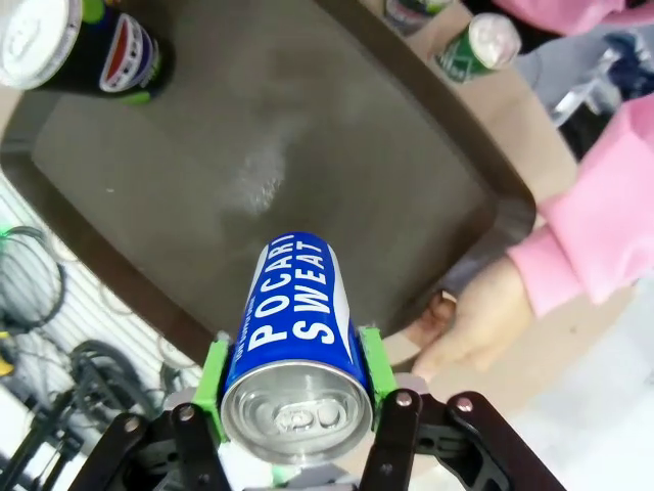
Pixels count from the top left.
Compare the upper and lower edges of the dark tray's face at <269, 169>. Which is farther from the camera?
lower
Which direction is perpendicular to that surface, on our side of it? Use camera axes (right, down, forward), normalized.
[0.07, 0.36, -0.93]
